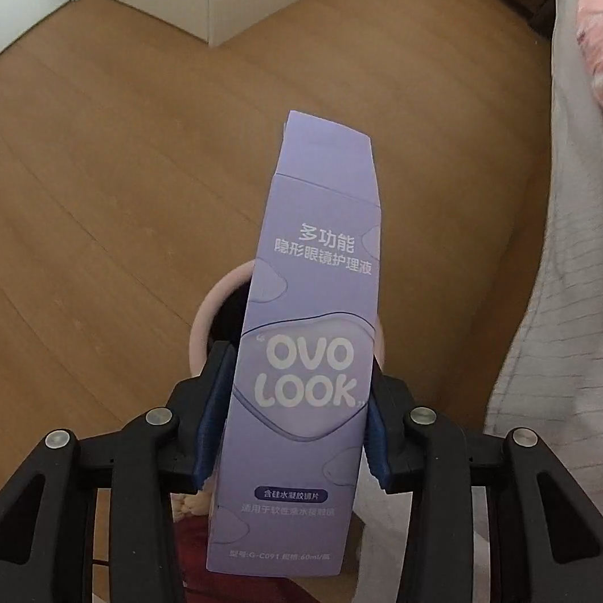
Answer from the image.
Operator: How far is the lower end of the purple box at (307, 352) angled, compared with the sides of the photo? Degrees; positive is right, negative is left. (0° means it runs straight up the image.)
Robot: -9
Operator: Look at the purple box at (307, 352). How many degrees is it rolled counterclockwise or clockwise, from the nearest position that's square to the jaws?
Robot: 10° clockwise
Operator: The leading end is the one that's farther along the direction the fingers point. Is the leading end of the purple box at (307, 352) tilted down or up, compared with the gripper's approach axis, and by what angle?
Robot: 56° up
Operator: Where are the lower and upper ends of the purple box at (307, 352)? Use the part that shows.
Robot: (267, 582) and (337, 116)
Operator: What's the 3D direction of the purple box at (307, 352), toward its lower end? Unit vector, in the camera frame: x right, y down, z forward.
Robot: [-0.14, 0.97, -0.20]
